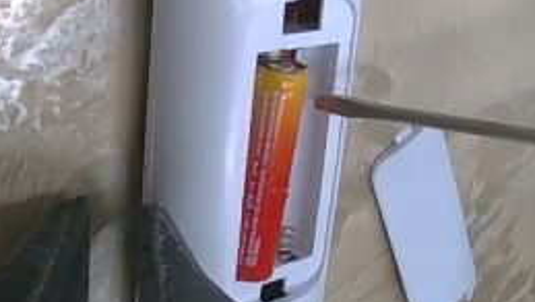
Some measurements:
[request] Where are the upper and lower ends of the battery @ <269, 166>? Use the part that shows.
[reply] <282, 51> and <256, 282>
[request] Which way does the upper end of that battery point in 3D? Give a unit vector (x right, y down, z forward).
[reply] x=0.11, y=-0.95, z=-0.28
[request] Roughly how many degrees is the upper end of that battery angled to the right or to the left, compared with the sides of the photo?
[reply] 7 deg to the right
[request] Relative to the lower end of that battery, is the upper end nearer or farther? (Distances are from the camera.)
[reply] Nearer
